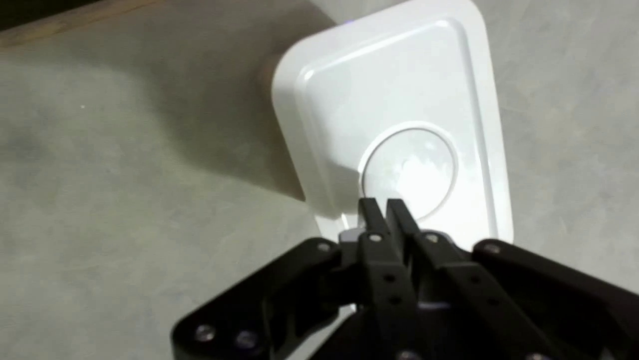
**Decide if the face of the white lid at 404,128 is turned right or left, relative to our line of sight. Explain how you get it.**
Normal (right, down, forward): x=0.18, y=0.33, z=-0.93
Result: right

